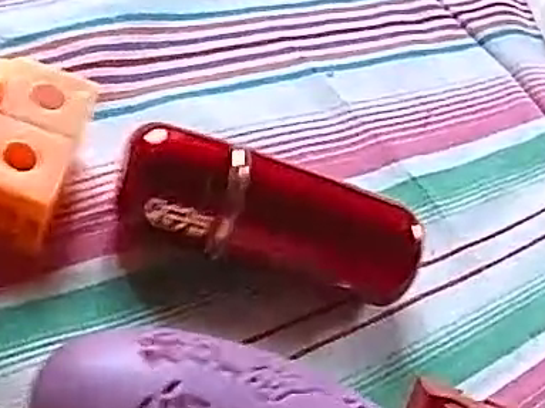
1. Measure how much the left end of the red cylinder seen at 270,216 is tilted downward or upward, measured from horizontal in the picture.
Up by 18 deg
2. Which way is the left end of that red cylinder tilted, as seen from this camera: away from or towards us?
Towards
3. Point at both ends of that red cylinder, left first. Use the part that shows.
119,169 and 419,268
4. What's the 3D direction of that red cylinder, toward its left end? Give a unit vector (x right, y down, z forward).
(-0.91, -0.28, -0.30)
